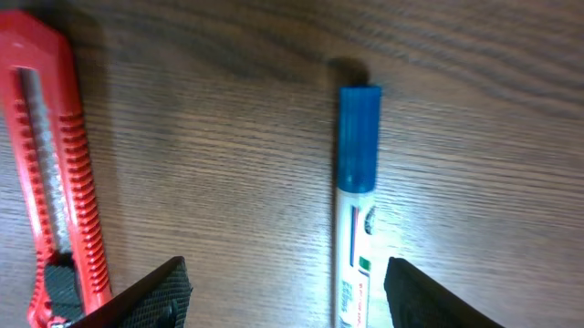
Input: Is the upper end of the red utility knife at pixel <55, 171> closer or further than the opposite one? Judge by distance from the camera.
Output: Closer.
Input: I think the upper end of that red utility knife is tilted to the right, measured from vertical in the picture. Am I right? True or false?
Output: False.
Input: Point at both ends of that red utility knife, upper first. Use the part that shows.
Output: <30, 13> and <78, 321>
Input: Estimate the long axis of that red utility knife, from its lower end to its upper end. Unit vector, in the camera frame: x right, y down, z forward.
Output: (0.13, -0.93, -0.34)
